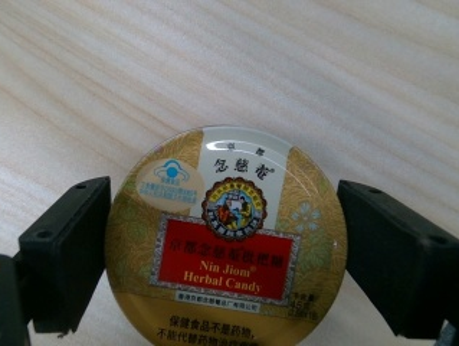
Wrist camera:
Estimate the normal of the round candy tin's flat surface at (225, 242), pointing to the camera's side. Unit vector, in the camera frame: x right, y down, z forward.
[0.09, 0.04, -0.99]
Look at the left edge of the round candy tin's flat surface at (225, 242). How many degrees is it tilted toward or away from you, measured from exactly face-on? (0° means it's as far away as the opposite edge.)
5° toward.
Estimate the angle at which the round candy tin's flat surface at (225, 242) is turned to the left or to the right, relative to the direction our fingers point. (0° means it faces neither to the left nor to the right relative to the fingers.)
2° left.
